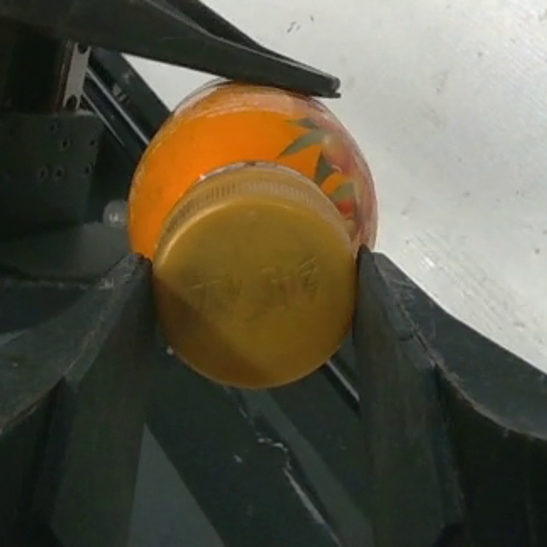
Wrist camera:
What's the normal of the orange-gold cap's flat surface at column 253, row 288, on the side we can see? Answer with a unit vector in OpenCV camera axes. x=0.03, y=0.27, z=-0.96
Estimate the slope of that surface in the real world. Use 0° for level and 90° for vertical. 35 deg.
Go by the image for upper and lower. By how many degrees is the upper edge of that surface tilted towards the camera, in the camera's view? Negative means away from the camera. 17
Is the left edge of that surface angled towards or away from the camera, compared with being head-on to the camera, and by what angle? 0 deg.
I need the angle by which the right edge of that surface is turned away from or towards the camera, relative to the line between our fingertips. Away by 1 deg.
